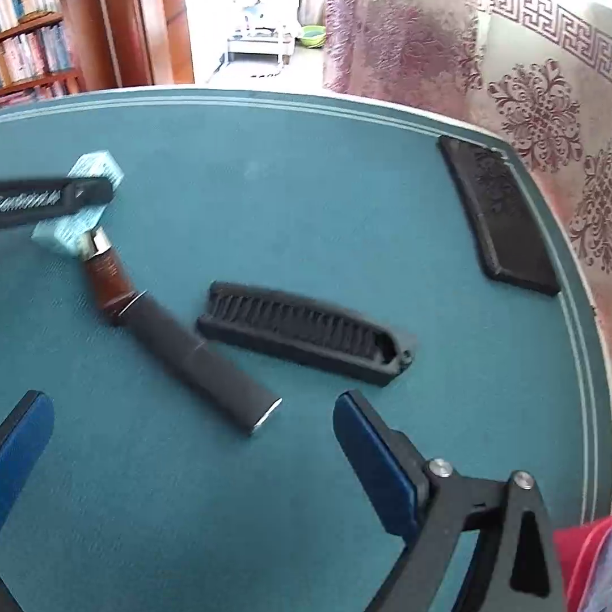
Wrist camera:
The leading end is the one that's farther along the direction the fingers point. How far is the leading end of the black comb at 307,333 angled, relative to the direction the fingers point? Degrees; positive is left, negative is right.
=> 67
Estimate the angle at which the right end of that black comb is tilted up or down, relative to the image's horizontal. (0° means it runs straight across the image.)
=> down by 17°
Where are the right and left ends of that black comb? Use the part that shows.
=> 410,364 and 202,301
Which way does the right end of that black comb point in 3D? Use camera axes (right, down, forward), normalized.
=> (0.96, 0.28, -0.01)
